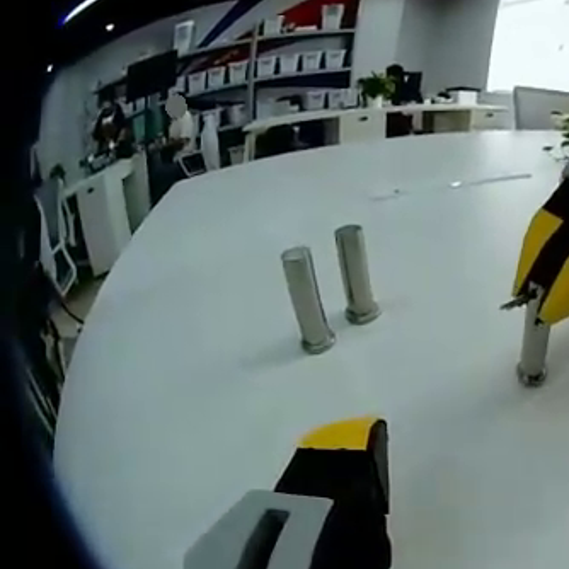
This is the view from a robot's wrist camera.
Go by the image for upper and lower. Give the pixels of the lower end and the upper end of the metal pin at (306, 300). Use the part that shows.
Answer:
(321, 352) and (295, 247)
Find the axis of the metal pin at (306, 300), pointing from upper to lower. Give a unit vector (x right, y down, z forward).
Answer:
x=0.23, y=0.87, z=0.44
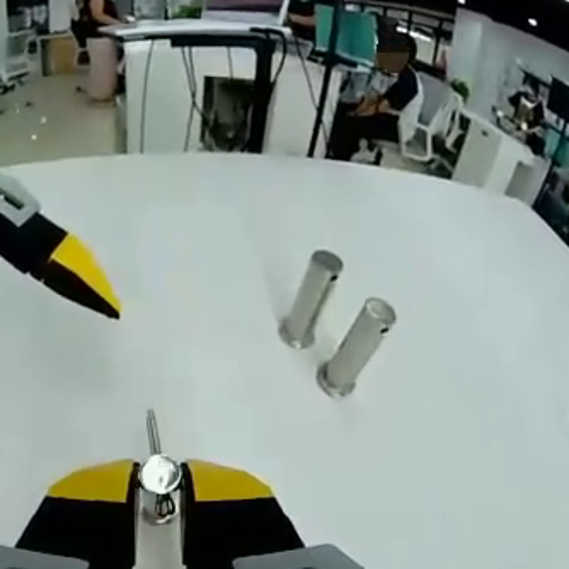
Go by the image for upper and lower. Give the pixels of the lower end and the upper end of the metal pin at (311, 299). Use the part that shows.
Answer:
(289, 345) and (331, 252)
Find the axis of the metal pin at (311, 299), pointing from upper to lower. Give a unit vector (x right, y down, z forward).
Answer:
x=-0.28, y=0.73, z=0.63
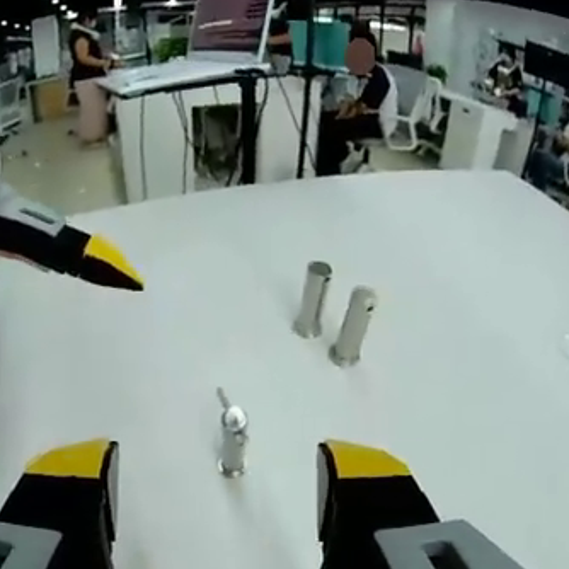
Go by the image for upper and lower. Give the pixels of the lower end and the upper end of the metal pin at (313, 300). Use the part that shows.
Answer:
(304, 338) and (321, 262)
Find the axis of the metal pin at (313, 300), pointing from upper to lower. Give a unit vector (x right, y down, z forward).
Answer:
x=-0.12, y=0.80, z=0.59
